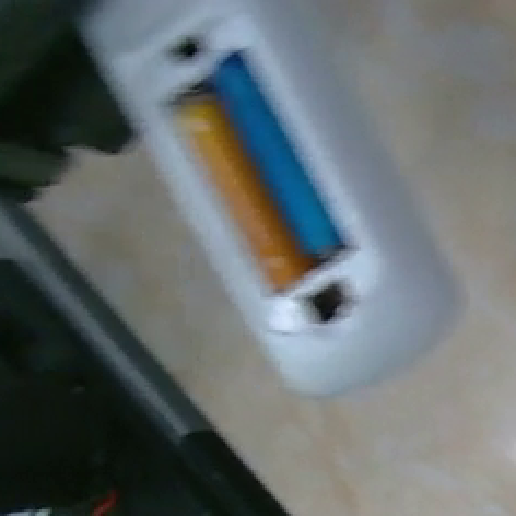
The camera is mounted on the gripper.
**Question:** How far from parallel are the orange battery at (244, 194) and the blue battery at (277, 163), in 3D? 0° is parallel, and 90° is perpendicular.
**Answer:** 2°

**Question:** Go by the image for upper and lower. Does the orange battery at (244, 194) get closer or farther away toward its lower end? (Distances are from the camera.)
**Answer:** Closer

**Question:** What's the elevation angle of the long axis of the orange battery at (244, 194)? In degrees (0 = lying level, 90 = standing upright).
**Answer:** 13°

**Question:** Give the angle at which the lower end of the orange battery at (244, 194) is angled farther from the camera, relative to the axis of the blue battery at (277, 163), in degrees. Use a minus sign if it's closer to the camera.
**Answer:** 0

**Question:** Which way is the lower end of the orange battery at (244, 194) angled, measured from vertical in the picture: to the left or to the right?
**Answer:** Right

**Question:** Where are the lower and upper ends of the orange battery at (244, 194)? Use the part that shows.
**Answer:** (293, 284) and (191, 95)

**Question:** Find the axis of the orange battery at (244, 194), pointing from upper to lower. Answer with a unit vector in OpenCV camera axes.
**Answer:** (0.43, 0.86, -0.26)

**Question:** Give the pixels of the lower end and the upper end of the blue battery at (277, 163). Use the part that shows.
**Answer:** (330, 256) and (220, 61)

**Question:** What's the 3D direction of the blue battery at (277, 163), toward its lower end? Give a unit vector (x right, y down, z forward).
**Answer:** (0.46, 0.85, -0.25)

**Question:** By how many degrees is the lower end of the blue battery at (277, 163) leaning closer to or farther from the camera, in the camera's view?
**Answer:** 19° closer

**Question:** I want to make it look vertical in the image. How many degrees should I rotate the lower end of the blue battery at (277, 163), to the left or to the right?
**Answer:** Turn it 29° left

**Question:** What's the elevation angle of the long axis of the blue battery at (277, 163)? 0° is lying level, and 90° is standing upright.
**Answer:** 14°

